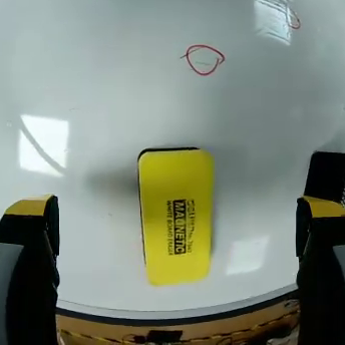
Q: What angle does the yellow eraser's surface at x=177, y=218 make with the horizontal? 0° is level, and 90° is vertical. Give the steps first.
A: Normal (right, down, forward): x=0.17, y=0.22, z=-0.96
Up: x=0.17, y=0.23, z=-0.96
Result: 1°
